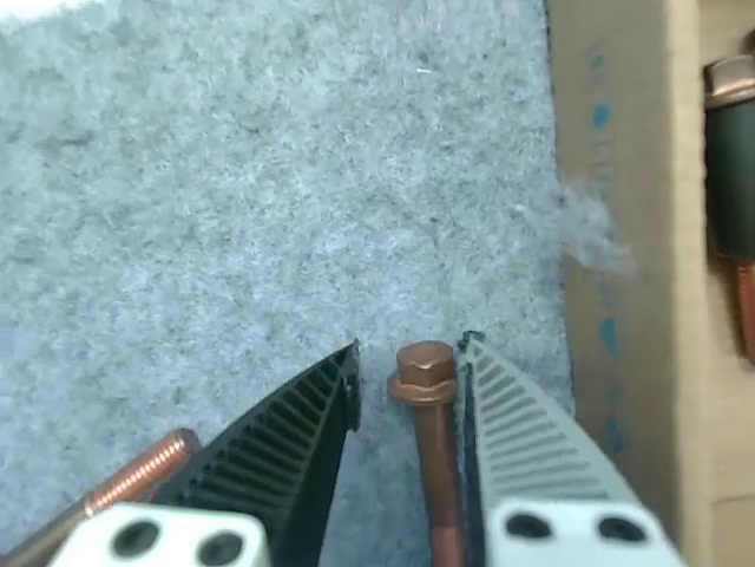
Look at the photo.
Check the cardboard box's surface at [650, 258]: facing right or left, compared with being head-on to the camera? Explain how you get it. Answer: Normal (right, down, forward): x=-0.99, y=0.12, z=-0.03
Result: Left.
